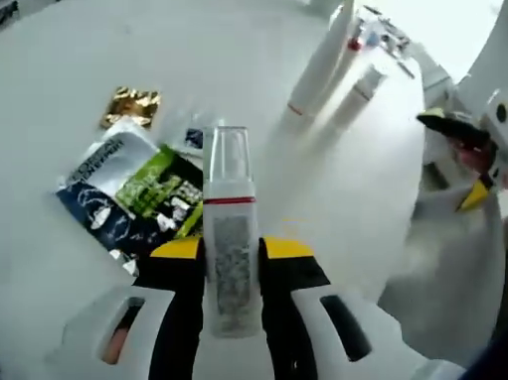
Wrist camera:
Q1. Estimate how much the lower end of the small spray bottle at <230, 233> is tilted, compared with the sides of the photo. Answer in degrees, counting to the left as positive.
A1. -3

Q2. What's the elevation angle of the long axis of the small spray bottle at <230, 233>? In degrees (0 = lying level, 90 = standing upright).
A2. 14 degrees.

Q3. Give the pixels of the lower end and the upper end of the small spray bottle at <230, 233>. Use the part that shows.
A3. <236, 337> and <225, 126>

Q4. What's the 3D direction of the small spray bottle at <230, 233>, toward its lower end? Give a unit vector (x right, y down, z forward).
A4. [0.08, 0.99, -0.13]

